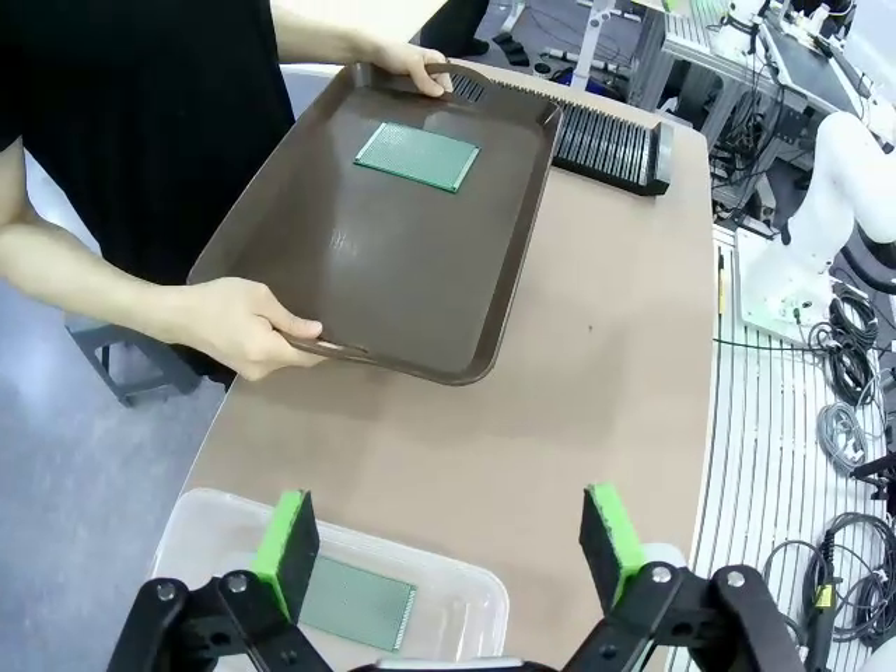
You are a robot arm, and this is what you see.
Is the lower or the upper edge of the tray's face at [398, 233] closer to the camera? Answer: The lower edge
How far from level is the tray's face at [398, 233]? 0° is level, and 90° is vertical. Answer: 2 degrees
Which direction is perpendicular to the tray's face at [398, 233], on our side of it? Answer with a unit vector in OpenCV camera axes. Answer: [0.05, -0.46, -0.89]
